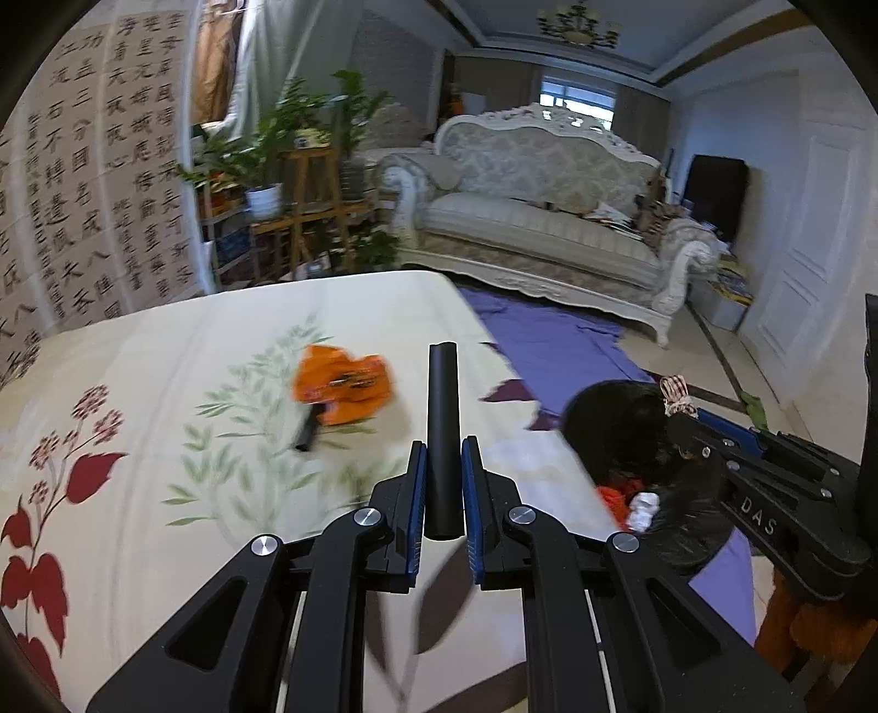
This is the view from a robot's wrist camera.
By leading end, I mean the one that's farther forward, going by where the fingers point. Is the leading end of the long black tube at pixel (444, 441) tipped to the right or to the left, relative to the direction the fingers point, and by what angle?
left by 1 deg
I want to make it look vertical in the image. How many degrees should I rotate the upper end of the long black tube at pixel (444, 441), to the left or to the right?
turn it right by 1 deg
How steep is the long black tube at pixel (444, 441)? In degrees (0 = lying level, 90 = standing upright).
12 deg
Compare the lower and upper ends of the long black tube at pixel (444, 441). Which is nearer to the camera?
lower
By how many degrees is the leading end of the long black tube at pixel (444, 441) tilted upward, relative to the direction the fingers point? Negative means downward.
36
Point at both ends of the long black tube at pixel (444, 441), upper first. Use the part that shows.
(442, 342) and (445, 540)
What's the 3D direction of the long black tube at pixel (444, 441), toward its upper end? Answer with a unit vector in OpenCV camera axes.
[0.00, -0.76, 0.65]
